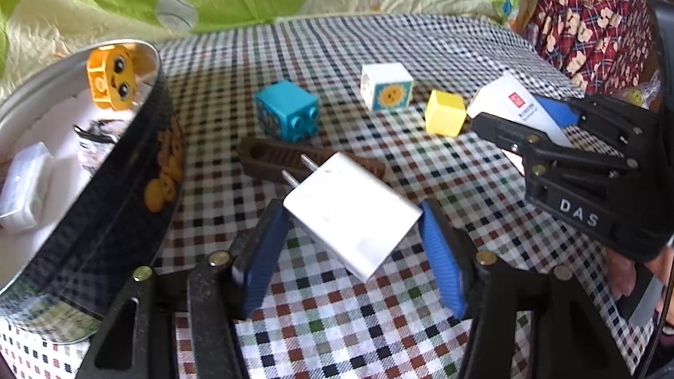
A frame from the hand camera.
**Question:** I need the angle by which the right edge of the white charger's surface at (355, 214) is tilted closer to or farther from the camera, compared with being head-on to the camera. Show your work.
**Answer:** Normal (right, down, forward): [-0.07, -0.42, -0.90]
Result: Closer to the camera by 1°.

